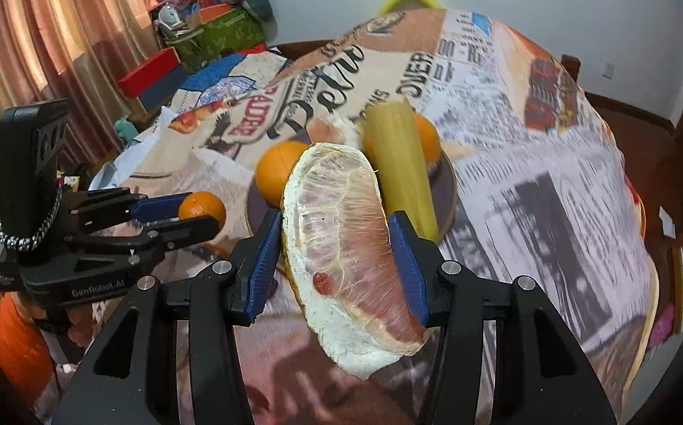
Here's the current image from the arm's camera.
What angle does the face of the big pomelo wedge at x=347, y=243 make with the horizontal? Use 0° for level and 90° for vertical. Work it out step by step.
Normal (right, down, forward): [0.22, -0.51, -0.83]
Up: [-0.15, -0.57, -0.81]
Result: 22 degrees
